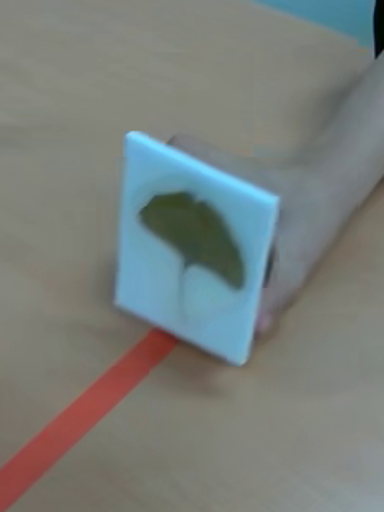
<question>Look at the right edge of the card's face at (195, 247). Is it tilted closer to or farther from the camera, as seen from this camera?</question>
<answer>Closer.</answer>
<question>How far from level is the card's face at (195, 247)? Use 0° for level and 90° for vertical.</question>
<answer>77 deg.</answer>
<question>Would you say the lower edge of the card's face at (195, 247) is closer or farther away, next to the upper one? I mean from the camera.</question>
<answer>Farther away.</answer>
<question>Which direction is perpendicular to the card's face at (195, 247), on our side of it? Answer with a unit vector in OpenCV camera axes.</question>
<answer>(-0.51, 0.43, -0.74)</answer>
